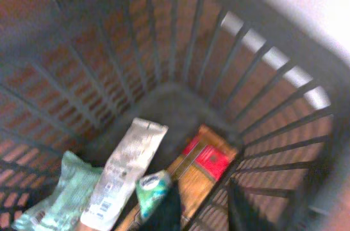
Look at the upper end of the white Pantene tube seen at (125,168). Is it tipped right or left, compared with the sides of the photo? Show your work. Ends: upper (152,119); lower (93,228)
Result: Right
